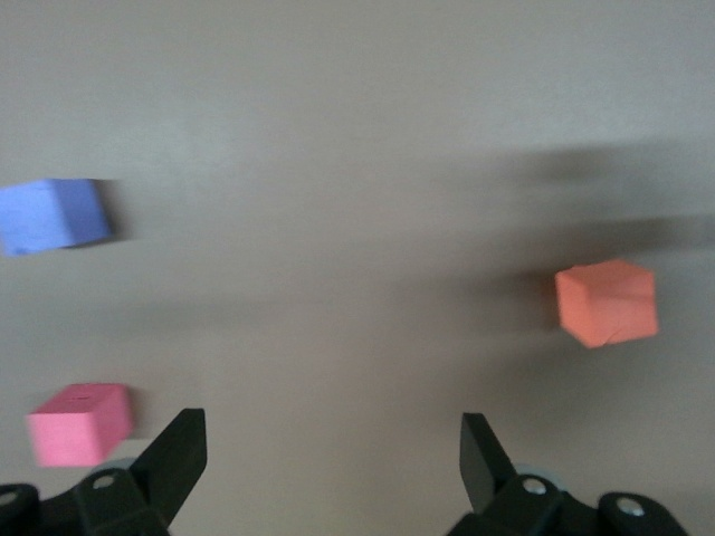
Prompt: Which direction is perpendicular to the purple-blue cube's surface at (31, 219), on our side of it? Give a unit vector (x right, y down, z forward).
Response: (-0.01, 0.22, -0.98)

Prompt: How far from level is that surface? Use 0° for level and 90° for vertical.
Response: 1°

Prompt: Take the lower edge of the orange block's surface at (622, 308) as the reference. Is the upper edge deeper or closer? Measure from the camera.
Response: Closer

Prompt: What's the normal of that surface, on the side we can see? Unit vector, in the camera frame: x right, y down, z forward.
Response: (0.01, 0.21, -0.98)

